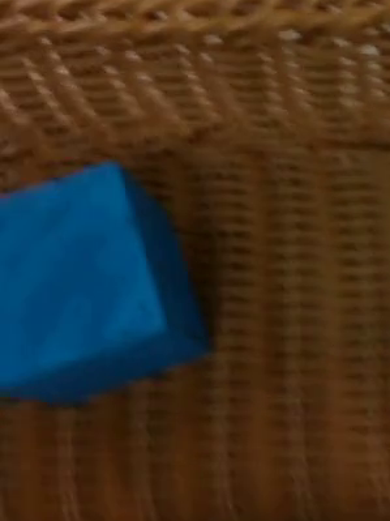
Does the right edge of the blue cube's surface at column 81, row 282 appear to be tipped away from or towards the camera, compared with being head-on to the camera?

Towards the camera.

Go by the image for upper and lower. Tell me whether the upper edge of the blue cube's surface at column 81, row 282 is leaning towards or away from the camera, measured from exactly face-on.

Away from the camera.

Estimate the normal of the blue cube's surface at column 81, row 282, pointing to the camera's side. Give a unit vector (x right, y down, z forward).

[-0.23, -0.23, -0.95]

